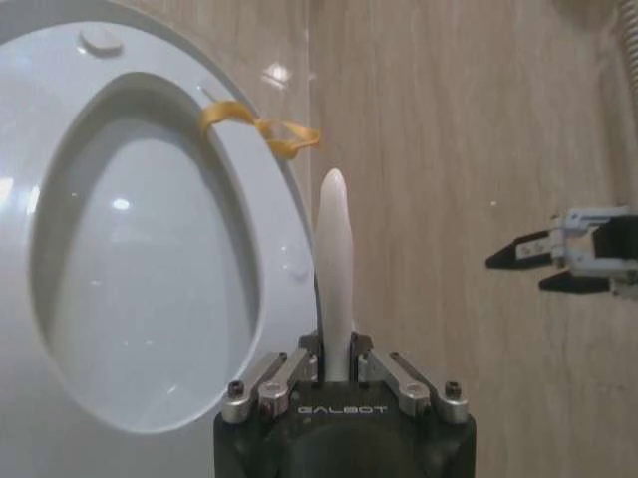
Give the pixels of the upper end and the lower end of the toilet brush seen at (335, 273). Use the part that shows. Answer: (331, 168) and (338, 382)
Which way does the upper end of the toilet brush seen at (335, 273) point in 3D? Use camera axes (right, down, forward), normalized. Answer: x=-0.04, y=-1.00, z=0.04
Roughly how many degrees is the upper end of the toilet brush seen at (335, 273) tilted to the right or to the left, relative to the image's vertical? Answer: 2° left
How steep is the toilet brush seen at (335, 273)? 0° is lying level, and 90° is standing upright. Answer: 18°
